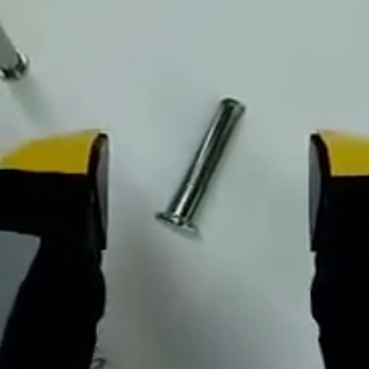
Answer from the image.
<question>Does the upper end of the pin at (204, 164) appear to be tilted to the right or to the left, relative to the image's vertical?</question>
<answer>Right</answer>
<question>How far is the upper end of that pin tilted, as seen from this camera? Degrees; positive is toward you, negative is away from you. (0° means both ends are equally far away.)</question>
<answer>-13</answer>
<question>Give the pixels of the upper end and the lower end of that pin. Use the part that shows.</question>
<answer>(234, 99) and (173, 227)</answer>
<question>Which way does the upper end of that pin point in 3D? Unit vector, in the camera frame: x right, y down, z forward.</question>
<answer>(0.42, -0.89, 0.16)</answer>
